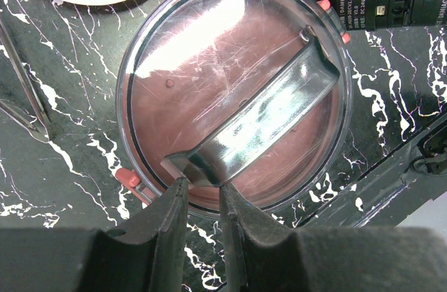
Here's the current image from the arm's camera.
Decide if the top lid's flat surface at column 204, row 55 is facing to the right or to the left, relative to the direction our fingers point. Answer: right
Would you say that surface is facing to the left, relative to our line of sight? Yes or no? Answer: no
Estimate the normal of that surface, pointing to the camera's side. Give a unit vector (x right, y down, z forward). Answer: x=0.24, y=0.18, z=-0.95
